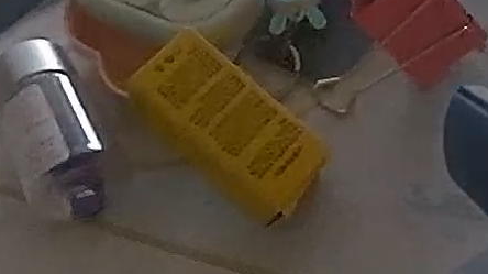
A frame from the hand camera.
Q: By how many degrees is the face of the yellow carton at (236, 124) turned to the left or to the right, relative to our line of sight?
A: right by 6 degrees
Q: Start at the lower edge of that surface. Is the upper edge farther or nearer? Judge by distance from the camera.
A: farther
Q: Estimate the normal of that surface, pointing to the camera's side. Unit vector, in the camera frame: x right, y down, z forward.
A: (0.11, -0.25, -0.96)
